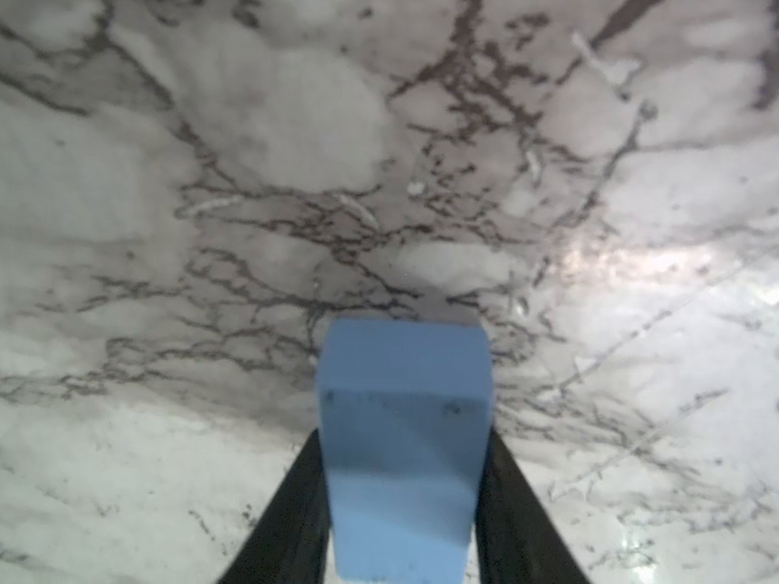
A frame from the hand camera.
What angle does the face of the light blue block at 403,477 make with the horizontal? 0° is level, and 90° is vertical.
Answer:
2°
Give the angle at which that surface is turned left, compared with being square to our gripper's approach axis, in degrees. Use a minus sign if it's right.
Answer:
3
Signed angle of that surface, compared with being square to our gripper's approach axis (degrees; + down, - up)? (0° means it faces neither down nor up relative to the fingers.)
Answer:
1
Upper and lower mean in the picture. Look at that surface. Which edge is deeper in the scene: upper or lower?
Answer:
lower
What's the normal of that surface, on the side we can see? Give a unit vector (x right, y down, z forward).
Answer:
[-0.07, 0.61, -0.79]
